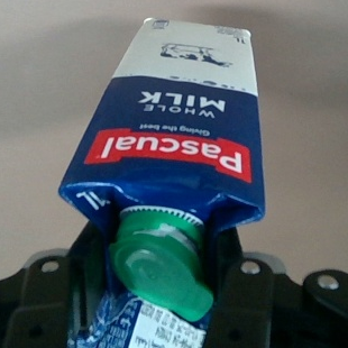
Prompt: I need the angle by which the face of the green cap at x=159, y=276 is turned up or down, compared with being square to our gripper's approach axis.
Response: Down by 17°.

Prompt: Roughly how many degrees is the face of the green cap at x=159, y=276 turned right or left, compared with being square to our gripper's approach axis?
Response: Left by 14°.

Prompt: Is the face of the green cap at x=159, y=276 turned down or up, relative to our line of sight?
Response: Down.

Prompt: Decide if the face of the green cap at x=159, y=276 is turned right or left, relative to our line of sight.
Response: Left.

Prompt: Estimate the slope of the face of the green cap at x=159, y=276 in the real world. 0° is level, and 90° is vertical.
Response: 14°.

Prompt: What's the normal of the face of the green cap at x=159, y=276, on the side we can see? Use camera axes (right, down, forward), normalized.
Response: [-0.25, 0.55, -0.79]

